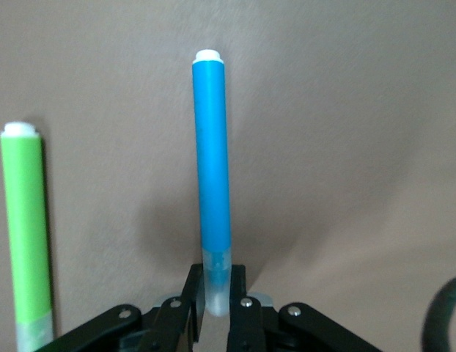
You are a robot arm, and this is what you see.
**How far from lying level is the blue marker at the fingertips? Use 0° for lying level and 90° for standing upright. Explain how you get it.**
Ends: lower [220, 315]; upper [206, 50]
Axis, upper to lower (right, down, forward): x=0.04, y=0.99, z=0.13
Up: x=0.06, y=0.10, z=-0.99
Result: 2°.

